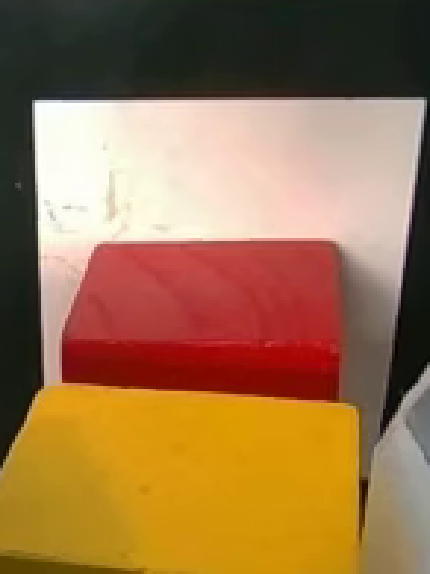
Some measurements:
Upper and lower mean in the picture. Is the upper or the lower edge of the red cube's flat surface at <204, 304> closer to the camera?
lower
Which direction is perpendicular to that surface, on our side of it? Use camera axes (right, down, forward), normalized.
(0.01, -0.92, -0.39)
